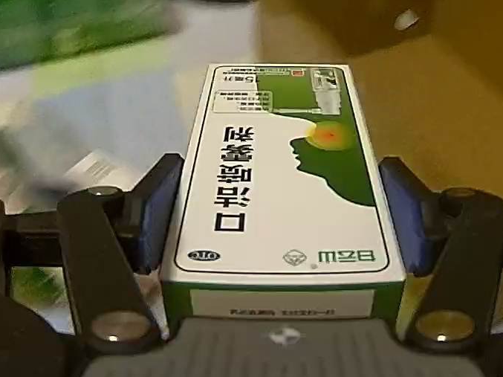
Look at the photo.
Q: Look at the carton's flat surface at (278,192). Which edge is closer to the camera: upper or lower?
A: Lower.
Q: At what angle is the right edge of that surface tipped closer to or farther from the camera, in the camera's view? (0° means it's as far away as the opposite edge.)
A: 2° farther.
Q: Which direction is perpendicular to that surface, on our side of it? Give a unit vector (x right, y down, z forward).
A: [0.00, -0.78, -0.62]
